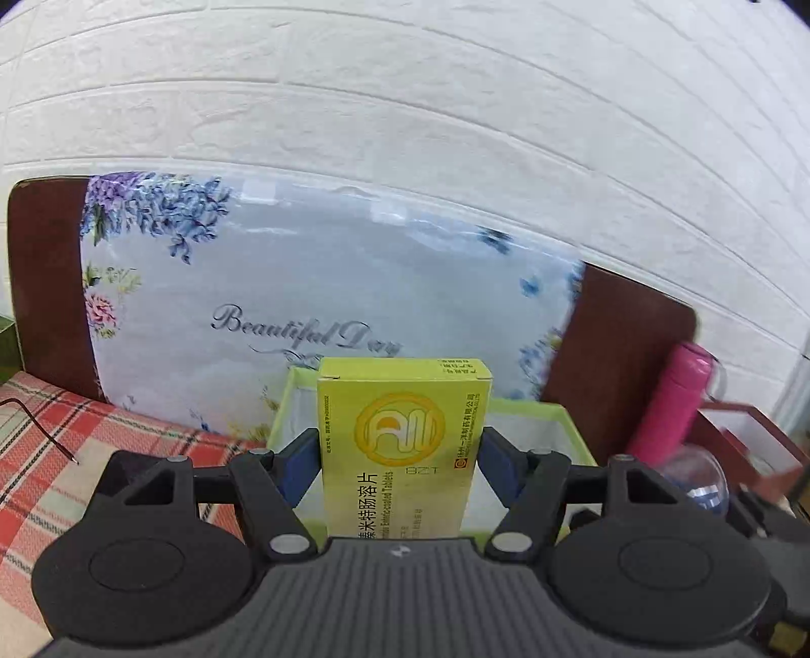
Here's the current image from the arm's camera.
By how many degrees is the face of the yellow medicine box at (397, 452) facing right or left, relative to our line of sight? 3 degrees right
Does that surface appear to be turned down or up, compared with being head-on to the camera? down
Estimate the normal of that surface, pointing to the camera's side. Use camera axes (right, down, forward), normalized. x=0.06, y=0.30, z=-0.95
